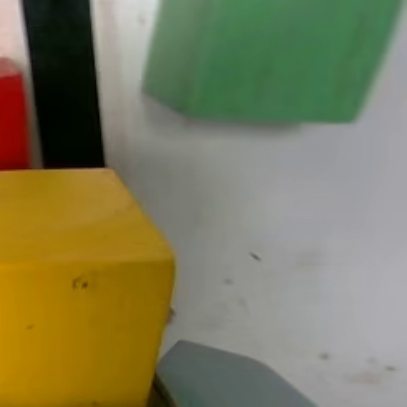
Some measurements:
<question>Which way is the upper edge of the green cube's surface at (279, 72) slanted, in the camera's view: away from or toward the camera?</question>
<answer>Toward the camera</answer>
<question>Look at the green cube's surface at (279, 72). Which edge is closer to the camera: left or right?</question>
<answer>The left edge</answer>
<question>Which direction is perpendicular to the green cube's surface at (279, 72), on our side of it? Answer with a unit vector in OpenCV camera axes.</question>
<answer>[0.31, 0.30, -0.90]</answer>
